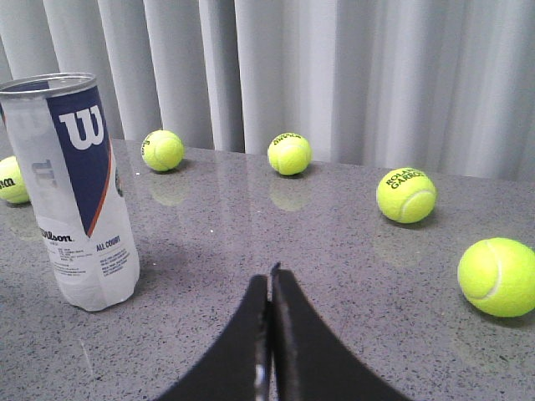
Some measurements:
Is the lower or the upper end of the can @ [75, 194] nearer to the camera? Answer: the upper end
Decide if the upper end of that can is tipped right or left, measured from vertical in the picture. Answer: left
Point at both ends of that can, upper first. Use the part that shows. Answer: [41, 75] and [107, 307]
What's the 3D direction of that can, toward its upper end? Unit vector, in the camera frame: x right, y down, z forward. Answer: (0.00, -0.84, -0.54)
